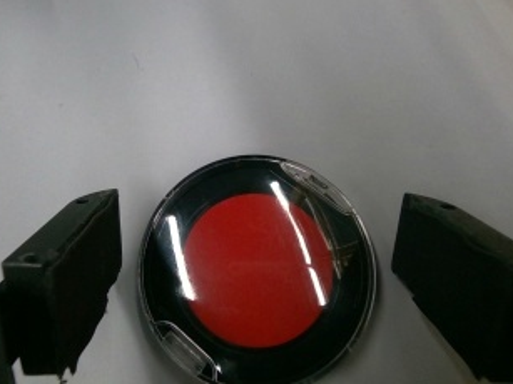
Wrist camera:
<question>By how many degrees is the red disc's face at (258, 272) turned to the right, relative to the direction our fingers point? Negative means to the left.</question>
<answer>-5</answer>
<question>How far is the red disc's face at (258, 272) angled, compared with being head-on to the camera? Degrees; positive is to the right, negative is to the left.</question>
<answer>2</answer>
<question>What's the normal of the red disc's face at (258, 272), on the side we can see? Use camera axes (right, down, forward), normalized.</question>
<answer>(0.03, -0.30, -0.95)</answer>
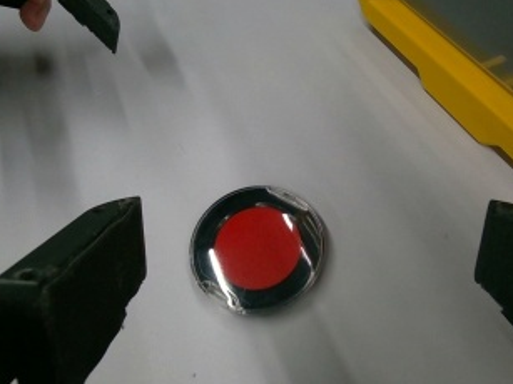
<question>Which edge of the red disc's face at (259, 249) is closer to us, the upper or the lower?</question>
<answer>lower</answer>
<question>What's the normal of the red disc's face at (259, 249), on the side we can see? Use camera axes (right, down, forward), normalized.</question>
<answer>(-0.18, -0.50, -0.85)</answer>
